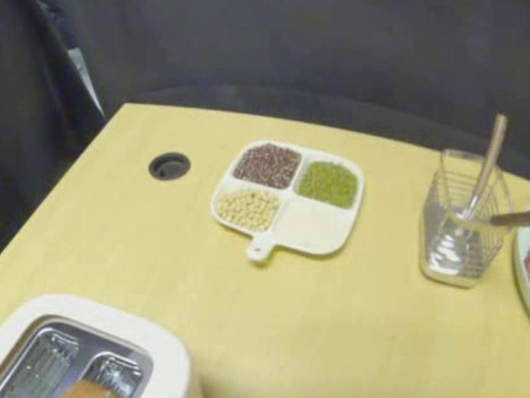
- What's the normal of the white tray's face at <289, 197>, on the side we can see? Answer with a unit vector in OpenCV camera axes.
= [-0.01, -0.71, -0.71]
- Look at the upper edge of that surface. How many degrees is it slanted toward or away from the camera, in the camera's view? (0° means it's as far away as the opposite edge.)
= Away from the camera by 45 degrees.
